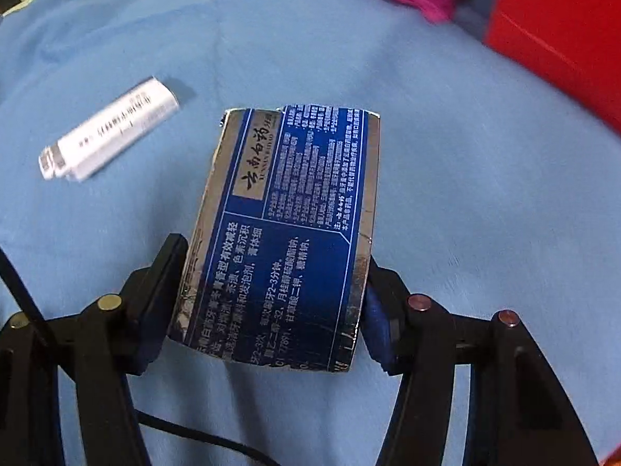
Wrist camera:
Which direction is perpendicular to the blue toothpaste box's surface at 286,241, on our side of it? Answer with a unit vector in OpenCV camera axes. [0.04, -0.24, -0.97]
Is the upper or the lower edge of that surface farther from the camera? the upper edge
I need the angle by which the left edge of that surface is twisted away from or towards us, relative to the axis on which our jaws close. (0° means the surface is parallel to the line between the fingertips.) 6° away from us
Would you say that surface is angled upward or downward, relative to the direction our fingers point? upward
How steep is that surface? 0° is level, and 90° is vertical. 12°
